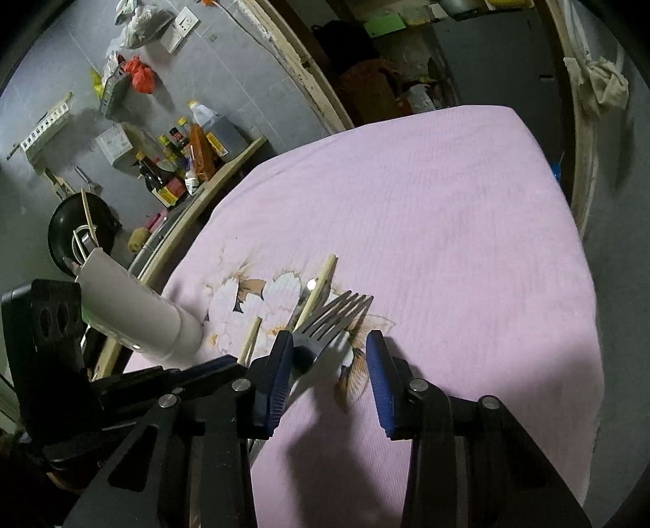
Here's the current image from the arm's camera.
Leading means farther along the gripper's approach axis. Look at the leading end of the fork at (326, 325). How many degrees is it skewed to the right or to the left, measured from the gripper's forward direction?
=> Right by 41°.
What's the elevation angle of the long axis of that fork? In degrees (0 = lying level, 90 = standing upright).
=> 24°.
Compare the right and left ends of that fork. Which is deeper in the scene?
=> Right.
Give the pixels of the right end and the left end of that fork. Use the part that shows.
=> (363, 287) and (289, 361)
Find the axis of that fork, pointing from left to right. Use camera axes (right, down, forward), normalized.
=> x=0.62, y=-0.48, z=0.62
